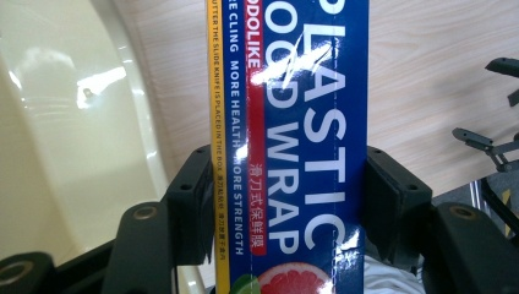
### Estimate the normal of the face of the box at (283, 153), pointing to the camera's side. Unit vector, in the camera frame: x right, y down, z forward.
[0.09, 0.06, -0.99]

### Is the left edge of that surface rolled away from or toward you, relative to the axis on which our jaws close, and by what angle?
Toward me by 5 degrees.

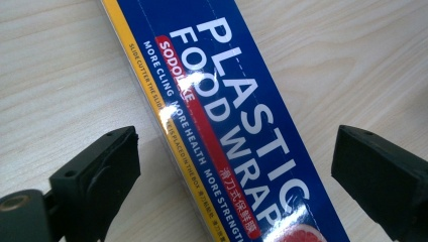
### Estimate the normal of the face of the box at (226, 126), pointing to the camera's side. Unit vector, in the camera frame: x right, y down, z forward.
[0.23, -0.13, -0.97]

